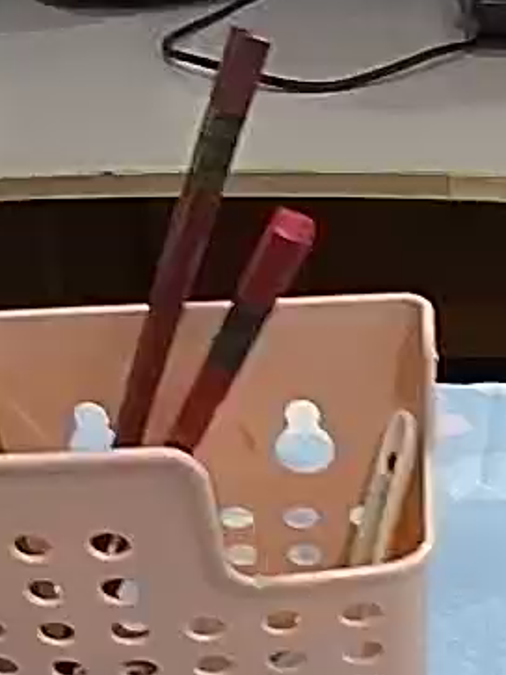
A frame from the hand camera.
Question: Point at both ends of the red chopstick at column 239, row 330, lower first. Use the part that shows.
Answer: column 178, row 449 and column 301, row 212

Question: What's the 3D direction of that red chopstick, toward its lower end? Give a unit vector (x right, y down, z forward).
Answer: (-0.32, 0.60, 0.74)

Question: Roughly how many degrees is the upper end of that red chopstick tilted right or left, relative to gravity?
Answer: Right by 24 degrees.

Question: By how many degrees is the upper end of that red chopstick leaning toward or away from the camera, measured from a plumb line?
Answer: Toward by 19 degrees.

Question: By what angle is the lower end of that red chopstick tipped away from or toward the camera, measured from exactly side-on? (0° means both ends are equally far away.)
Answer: Away by 48 degrees.

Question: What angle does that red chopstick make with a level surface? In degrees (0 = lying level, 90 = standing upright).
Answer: 61 degrees.

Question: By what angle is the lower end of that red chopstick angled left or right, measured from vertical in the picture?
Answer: Left by 27 degrees.

